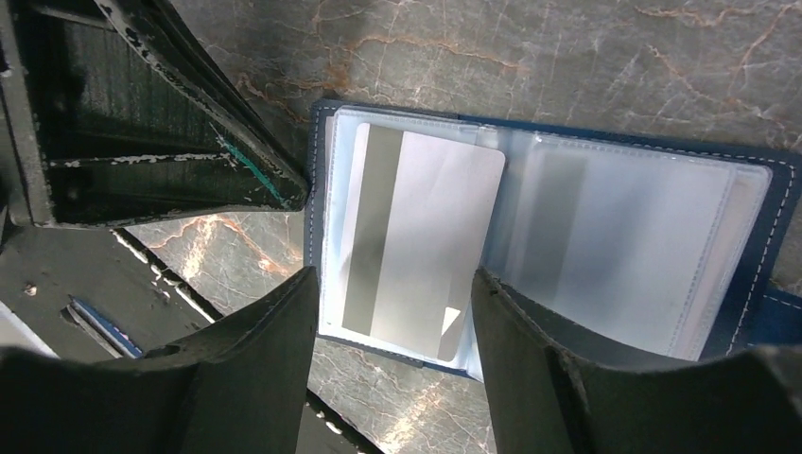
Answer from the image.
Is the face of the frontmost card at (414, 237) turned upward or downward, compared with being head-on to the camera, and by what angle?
Down by 15°

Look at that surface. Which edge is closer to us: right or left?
Right

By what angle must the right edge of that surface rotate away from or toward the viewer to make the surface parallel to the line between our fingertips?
Turn it away from the viewer by 18°

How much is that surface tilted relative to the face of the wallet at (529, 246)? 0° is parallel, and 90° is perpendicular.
1°

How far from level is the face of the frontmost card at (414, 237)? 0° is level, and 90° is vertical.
2°

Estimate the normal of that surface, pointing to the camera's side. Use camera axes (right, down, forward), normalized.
[-0.30, 0.23, -0.93]

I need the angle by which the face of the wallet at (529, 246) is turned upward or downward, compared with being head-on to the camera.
Down by 14°

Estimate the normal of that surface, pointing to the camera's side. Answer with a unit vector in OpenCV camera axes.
[-0.30, 0.21, -0.93]

